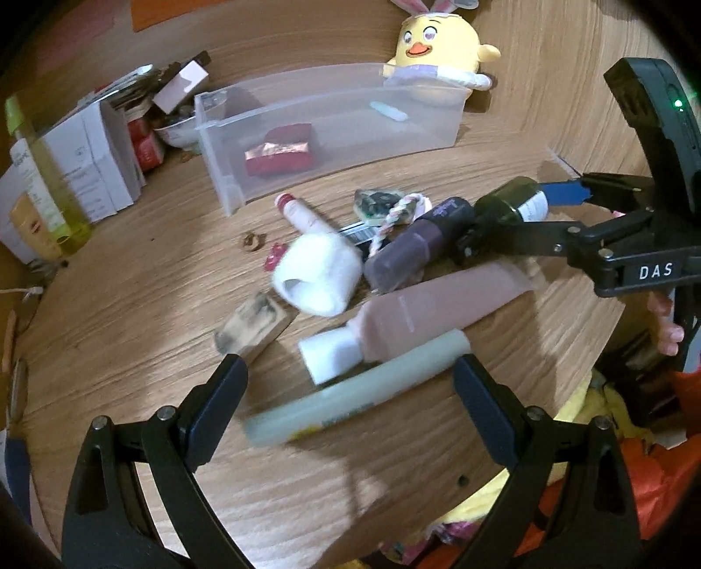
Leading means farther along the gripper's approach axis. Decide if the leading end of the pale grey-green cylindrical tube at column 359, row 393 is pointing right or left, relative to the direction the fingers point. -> right
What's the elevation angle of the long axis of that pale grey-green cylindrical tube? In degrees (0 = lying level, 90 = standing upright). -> 0°
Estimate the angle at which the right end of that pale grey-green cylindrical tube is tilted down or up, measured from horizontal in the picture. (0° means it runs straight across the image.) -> up by 25°
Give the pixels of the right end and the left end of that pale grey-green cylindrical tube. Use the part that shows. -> column 465, row 335 and column 246, row 437
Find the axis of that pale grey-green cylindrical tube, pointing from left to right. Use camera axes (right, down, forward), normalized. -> (0.90, -0.36, 0.24)
